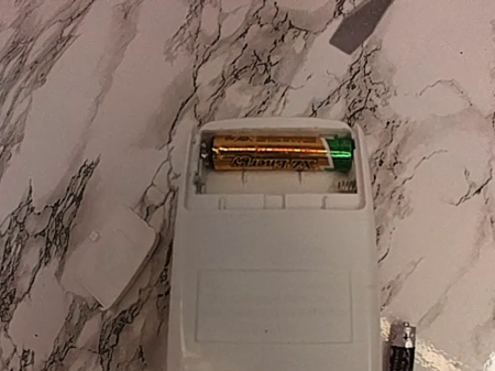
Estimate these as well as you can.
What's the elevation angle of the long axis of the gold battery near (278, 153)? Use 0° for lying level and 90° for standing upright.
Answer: 8 degrees.
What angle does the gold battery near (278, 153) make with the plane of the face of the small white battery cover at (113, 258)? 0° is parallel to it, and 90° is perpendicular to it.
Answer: 9 degrees.
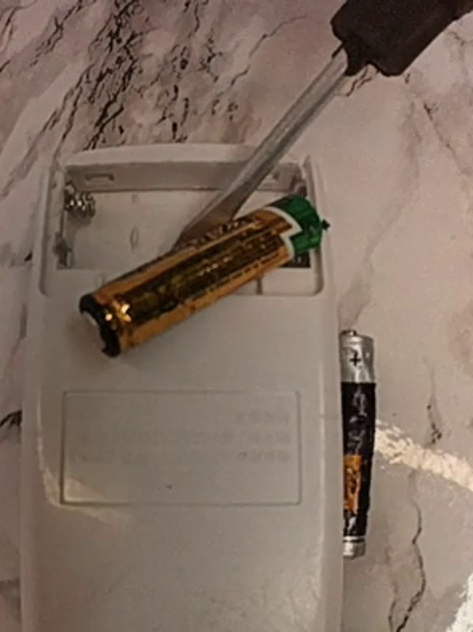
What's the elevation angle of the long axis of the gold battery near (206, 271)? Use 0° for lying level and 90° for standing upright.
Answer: 22 degrees.
